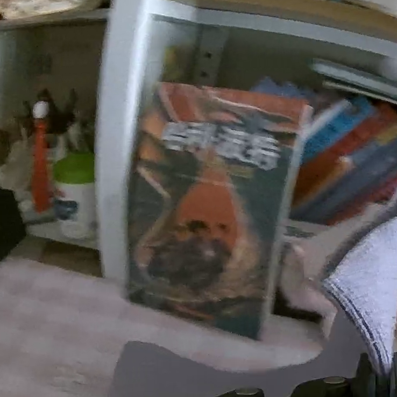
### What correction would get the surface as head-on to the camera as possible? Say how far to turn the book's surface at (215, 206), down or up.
turn it 5° up

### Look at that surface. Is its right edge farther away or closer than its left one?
closer

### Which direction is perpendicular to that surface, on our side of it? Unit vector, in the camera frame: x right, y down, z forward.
x=-0.48, y=0.05, z=-0.88

